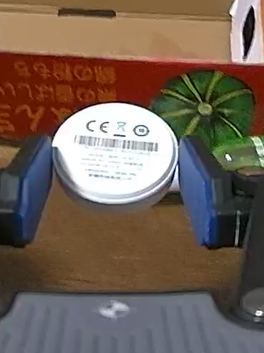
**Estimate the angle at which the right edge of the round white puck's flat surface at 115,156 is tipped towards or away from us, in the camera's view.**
Away by 4 deg.

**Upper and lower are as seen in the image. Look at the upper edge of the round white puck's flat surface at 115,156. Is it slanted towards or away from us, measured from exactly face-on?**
Away.

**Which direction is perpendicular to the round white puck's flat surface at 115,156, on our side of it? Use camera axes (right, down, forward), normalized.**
[0.08, -0.61, -0.79]

